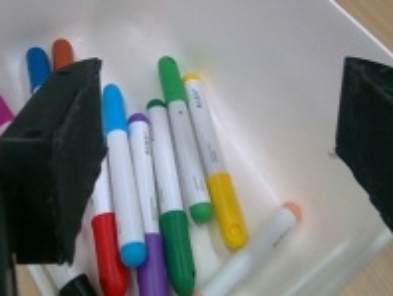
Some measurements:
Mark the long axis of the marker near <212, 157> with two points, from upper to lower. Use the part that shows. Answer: <188, 74> and <239, 248>
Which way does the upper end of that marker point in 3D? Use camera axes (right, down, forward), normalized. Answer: [-0.23, -0.86, 0.46]
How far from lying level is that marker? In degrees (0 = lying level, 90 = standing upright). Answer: 2 deg.
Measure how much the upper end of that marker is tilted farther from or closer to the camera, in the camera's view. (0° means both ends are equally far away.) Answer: Farther from the camera by 27 deg.
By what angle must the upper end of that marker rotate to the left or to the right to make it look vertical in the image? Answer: Turn it to the right by 16 deg.
